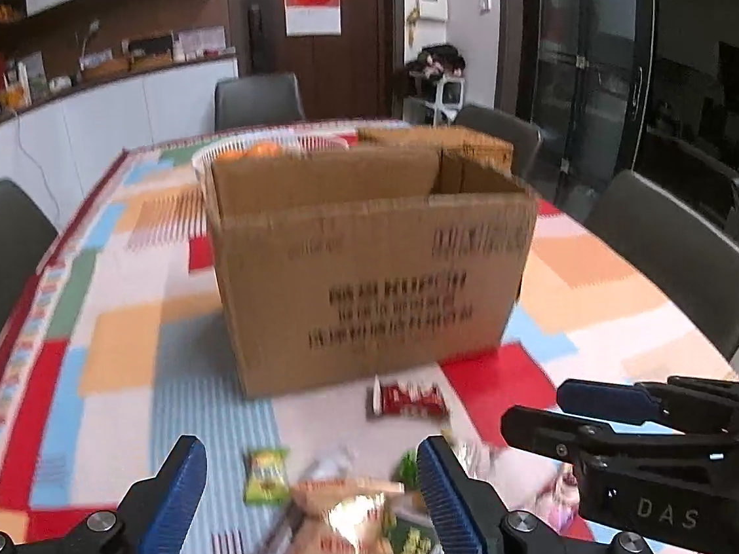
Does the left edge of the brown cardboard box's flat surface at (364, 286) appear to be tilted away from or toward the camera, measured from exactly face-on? toward the camera
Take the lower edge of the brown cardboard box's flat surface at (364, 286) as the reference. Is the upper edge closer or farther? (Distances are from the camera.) closer
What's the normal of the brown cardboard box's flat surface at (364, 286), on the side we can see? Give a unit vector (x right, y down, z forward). [0.33, 0.53, -0.78]
